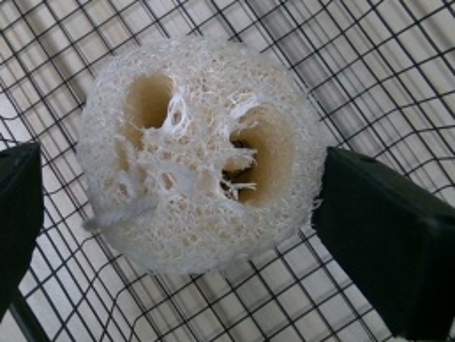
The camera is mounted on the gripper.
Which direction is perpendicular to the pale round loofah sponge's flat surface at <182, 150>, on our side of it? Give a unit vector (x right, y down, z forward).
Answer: (0.18, -0.04, -0.98)
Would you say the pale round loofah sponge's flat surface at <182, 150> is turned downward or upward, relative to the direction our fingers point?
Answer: Up.
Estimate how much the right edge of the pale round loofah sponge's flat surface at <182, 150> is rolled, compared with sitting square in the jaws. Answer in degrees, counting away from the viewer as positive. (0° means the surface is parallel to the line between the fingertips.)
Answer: -3
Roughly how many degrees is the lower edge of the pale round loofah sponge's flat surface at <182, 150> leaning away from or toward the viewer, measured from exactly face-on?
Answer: Toward by 5°.
